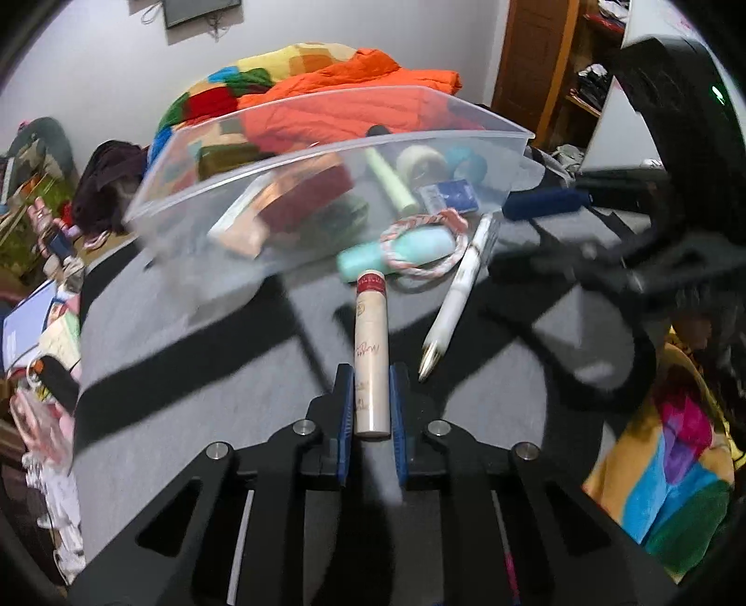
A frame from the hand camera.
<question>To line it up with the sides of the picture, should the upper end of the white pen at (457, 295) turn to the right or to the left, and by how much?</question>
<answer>Turn it 23 deg to the left.</answer>
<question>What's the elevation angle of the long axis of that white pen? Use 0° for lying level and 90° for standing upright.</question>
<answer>1 deg.</answer>
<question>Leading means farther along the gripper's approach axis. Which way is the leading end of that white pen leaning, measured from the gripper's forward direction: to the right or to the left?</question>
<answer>To the right.</answer>
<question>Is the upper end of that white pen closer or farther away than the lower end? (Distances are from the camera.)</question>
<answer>Farther away.</answer>
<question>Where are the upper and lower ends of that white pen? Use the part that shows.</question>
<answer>(491, 208) and (418, 380)</answer>
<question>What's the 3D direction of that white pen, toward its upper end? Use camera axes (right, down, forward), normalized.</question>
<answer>(0.48, -0.70, 0.53)</answer>
